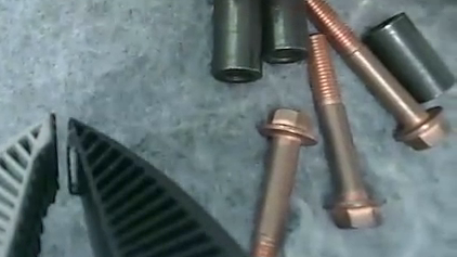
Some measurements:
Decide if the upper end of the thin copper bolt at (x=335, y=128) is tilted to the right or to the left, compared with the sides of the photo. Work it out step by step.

Ends: upper (x=311, y=35); lower (x=361, y=228)
Result: To the left.

